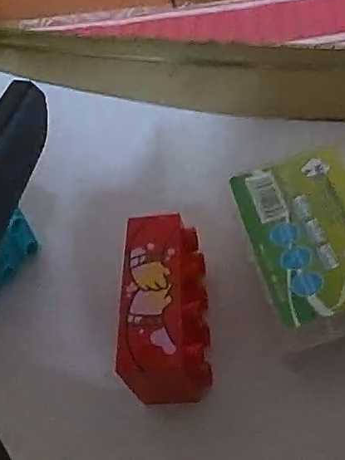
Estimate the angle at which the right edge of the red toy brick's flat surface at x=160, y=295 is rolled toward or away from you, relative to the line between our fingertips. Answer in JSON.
{"direction": "toward", "degrees": 9}
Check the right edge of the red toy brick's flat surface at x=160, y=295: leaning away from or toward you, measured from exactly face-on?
Toward.
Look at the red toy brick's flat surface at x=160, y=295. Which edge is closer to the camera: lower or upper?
The lower edge.
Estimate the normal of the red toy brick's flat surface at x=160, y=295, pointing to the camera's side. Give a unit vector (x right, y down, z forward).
(-0.18, -0.60, -0.78)
